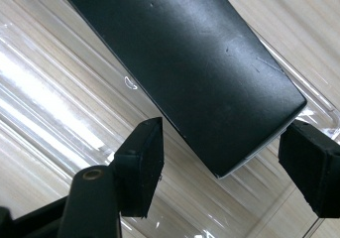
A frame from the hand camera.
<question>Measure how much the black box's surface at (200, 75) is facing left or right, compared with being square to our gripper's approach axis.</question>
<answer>3 degrees right</answer>
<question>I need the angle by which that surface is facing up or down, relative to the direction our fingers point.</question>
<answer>17 degrees up</answer>
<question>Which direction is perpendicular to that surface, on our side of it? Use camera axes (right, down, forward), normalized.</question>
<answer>[-0.09, 0.01, -1.00]</answer>
